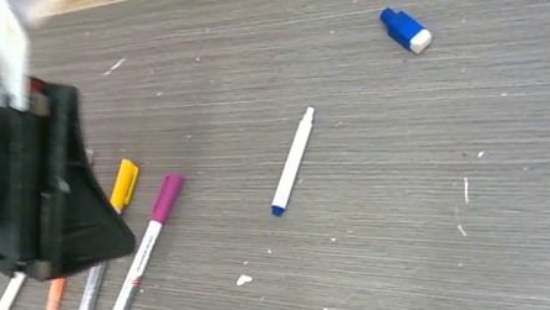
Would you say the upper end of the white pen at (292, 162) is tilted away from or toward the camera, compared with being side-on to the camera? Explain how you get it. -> Ends: upper (311, 106); lower (275, 215)
Axis, lower to upper (right, down, forward): (0.29, -0.86, 0.42)
Result: away
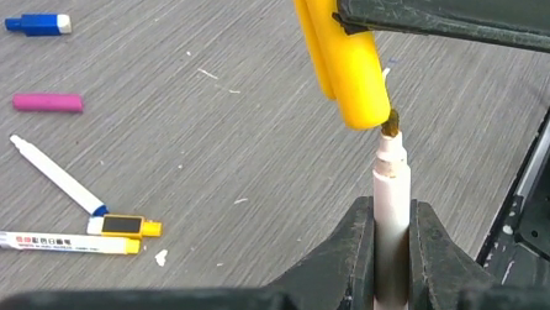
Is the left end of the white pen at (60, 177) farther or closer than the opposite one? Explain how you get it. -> Ends: left (11, 136); right (104, 215)
Axis, right to left (right, down, forward): (-0.74, -0.62, 0.26)
Result: farther
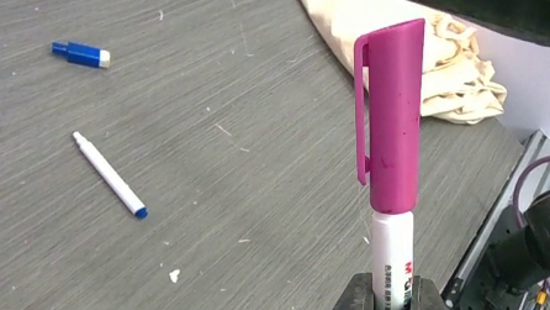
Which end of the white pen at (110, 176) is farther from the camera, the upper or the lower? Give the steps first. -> Ends: upper (74, 132); lower (144, 217)
Axis, lower to upper (right, down, forward): (-0.61, -0.73, 0.29)
Result: upper
